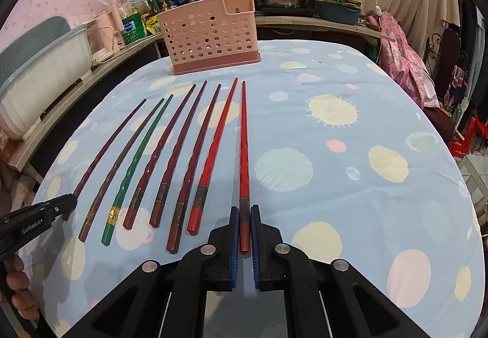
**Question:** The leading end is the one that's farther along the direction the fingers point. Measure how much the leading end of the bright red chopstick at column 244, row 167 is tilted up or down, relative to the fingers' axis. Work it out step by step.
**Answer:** Ends: upper column 243, row 81; lower column 245, row 254
Axis, lower to upper (right, down, forward): [-0.01, -0.75, 0.66]
Fingers: [0.00, -0.27, 0.96]
Result: 33° up

